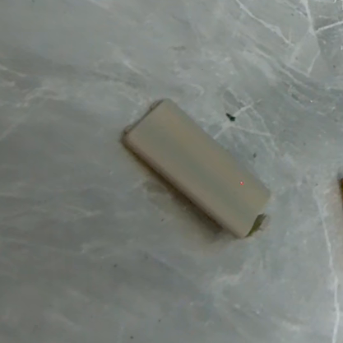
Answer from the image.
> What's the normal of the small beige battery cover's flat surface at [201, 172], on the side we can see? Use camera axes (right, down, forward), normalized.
x=0.54, y=-0.39, z=-0.75
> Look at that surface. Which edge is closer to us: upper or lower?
lower
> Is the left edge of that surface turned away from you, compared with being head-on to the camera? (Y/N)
N
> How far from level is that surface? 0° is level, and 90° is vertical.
8°
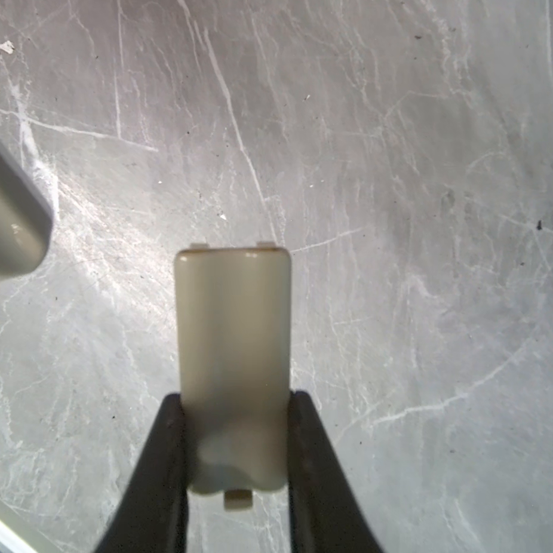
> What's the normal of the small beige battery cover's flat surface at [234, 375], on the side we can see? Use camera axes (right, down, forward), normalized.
x=0.11, y=0.34, z=-0.94
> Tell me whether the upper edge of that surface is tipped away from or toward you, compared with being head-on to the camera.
toward
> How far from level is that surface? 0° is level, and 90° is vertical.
7°
